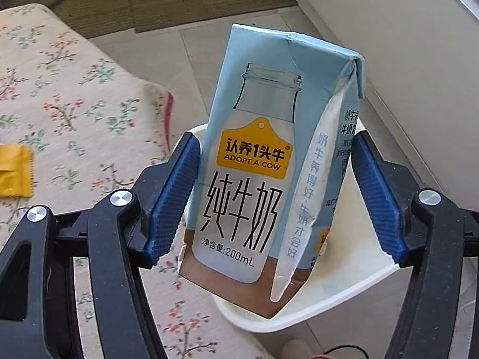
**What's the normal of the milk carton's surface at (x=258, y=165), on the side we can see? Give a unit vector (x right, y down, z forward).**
[-0.34, 0.10, -0.94]

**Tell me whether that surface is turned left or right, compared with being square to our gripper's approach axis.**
left

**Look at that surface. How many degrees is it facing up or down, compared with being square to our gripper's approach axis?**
up by 31°

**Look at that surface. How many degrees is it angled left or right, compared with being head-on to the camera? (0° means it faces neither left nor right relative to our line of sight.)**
left by 16°

